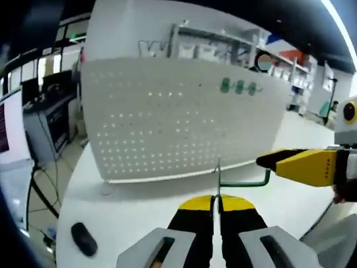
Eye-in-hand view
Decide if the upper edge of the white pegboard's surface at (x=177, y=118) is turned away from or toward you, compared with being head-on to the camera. Toward me.
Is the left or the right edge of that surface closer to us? The left edge.
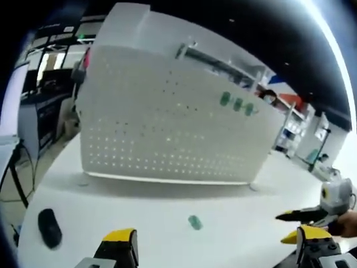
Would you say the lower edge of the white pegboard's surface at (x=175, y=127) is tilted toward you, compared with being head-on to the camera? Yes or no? No.
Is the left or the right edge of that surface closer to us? The left edge.
